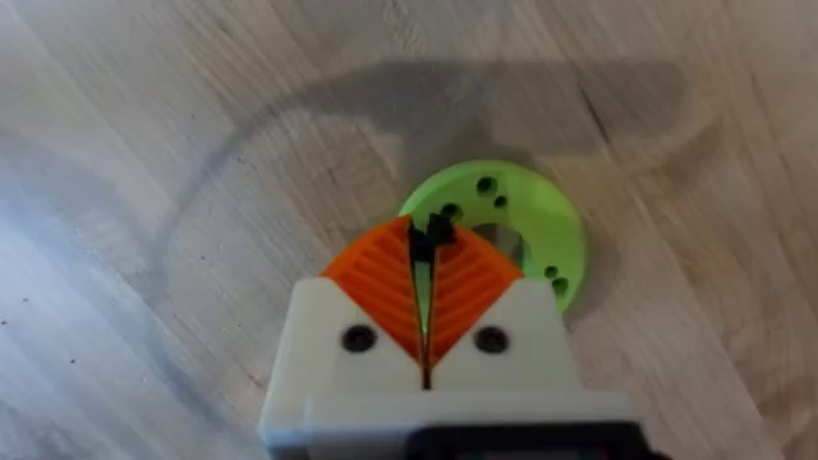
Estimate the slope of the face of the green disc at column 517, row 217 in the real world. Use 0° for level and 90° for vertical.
2°.
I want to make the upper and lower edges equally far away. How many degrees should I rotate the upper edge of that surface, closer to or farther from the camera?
Turn it 13° farther from the camera.
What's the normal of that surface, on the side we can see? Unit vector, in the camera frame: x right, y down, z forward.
[0.01, 0.24, -0.97]
